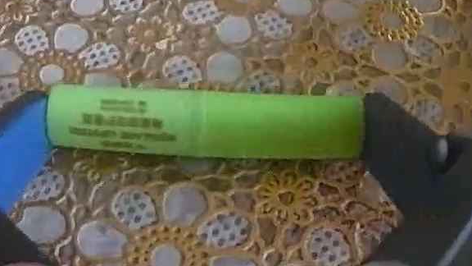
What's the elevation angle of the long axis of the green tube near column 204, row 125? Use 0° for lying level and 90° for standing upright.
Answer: 2°
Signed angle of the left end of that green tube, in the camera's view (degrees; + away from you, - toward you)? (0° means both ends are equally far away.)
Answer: 4
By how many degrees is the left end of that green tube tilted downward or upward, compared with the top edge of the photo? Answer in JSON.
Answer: {"direction": "up", "degrees": 3}
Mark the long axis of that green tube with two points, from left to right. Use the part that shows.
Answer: column 46, row 114 and column 363, row 128
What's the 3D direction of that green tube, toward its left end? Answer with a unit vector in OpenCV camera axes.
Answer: x=-1.00, y=-0.04, z=0.01
